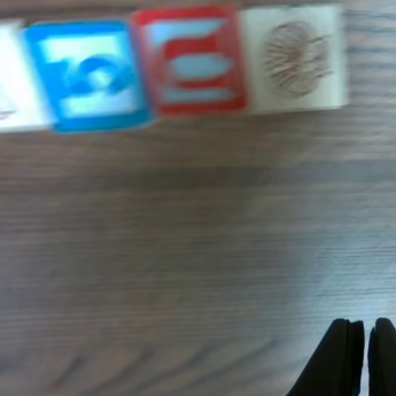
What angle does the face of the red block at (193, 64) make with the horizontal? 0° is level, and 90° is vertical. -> 0 degrees
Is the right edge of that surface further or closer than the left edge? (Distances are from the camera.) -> closer
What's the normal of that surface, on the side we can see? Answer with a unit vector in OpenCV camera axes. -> (-0.27, 0.35, -0.90)
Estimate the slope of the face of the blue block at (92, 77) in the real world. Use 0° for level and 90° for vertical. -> 0 degrees
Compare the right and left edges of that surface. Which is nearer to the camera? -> right
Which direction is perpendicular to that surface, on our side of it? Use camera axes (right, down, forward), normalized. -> (-0.27, 0.36, -0.89)
